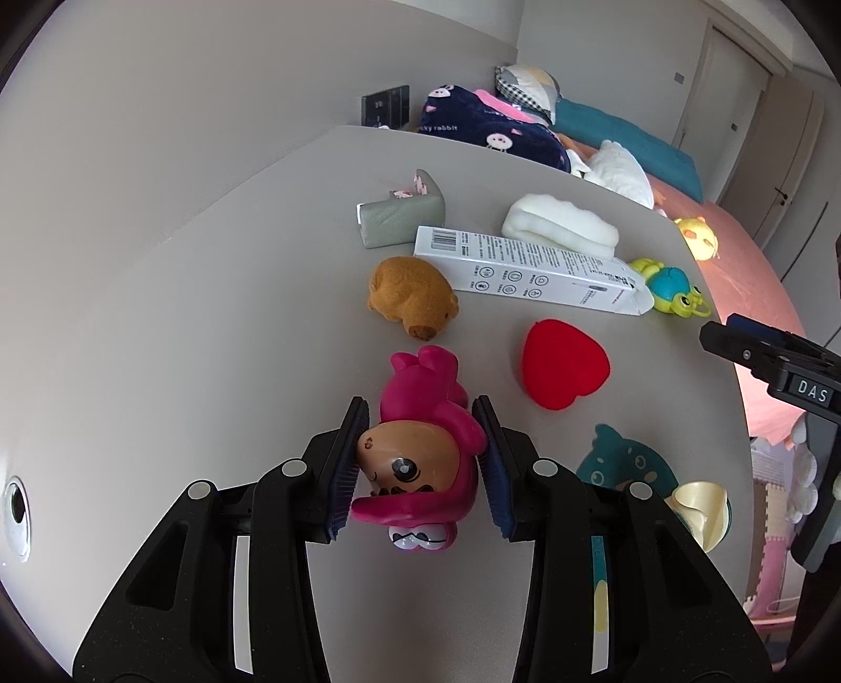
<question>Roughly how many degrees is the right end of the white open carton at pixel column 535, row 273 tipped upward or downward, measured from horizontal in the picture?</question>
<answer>11 degrees downward</answer>
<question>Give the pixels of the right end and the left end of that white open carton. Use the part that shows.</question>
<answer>column 654, row 299 and column 412, row 254</answer>
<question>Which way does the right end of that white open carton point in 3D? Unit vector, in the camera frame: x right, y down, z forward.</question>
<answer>x=0.99, y=0.11, z=0.05</answer>
